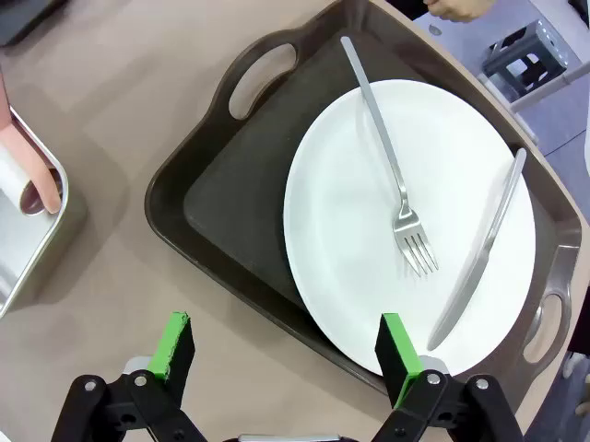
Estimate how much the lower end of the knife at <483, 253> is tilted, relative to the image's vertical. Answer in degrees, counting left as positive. 24
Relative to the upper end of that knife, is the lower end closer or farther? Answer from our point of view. Closer.
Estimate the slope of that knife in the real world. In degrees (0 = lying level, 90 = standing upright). 3°.
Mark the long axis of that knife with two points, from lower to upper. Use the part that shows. <432, 352> and <523, 148>
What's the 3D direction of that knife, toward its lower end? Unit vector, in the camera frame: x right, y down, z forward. [-0.55, 0.82, -0.17]
